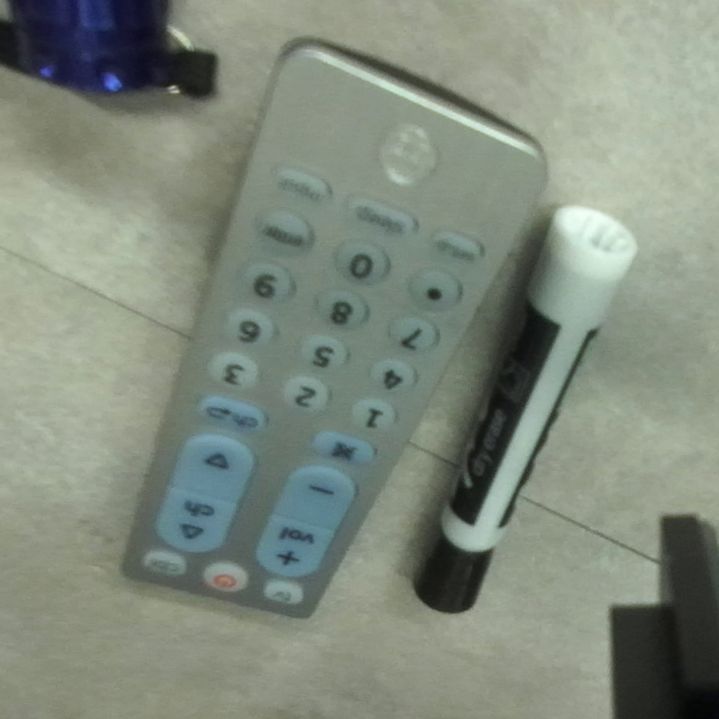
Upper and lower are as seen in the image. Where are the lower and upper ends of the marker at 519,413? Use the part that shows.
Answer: 438,610 and 602,212
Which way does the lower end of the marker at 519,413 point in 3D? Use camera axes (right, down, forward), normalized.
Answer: (-0.21, 0.75, 0.62)
